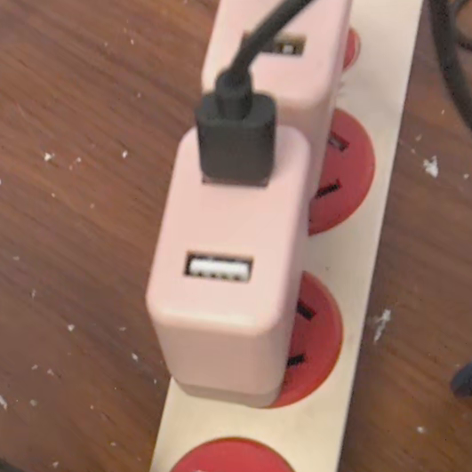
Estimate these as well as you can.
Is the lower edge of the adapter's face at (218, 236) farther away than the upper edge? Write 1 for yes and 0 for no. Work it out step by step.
Normal (right, down, forward): (-0.09, -0.46, -0.89)
Result: 0
